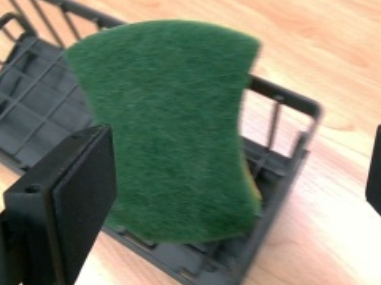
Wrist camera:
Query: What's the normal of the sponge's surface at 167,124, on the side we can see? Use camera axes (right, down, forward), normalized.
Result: x=-0.08, y=0.37, z=-0.93
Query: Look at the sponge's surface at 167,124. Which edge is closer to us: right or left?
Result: The right edge
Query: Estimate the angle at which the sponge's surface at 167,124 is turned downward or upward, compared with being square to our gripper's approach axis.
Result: Downward by 2 deg
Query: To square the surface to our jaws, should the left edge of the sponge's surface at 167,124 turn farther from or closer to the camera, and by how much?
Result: Turn it closer to the camera by 1 deg
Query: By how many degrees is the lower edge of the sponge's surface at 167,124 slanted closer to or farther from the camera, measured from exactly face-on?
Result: Farther from the camera by 19 deg
